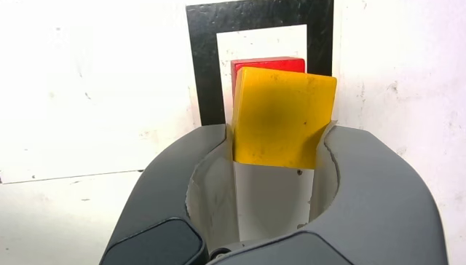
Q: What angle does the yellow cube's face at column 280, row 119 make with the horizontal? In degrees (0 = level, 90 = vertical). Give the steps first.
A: Normal (right, down, forward): x=-0.10, y=0.12, z=-0.99
Up: x=0.06, y=0.29, z=-0.96
Result: 13 deg
